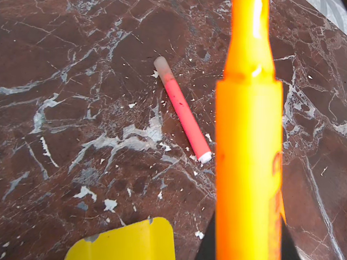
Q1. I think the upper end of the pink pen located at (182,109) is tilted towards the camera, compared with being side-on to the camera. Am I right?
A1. no

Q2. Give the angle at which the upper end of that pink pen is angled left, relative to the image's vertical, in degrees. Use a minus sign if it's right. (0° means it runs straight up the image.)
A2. 25

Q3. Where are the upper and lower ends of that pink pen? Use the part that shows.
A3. (157,57) and (207,161)

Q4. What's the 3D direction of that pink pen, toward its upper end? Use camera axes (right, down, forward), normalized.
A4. x=-0.40, y=-0.83, z=0.38

